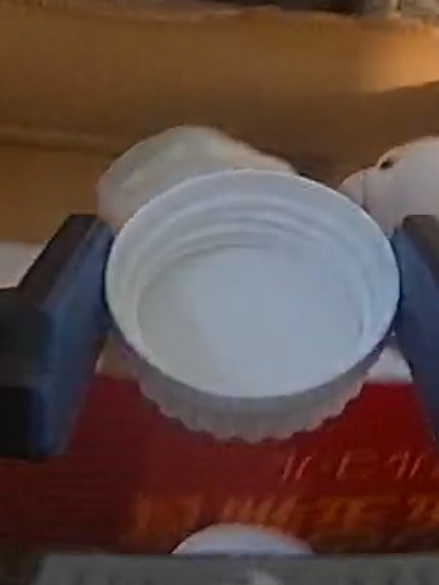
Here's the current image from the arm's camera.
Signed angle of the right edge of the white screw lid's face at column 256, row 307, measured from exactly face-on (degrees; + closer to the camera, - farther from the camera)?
0
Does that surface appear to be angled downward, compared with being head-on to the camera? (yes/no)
No
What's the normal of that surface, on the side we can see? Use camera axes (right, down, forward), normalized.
x=-0.03, y=-0.42, z=-0.91
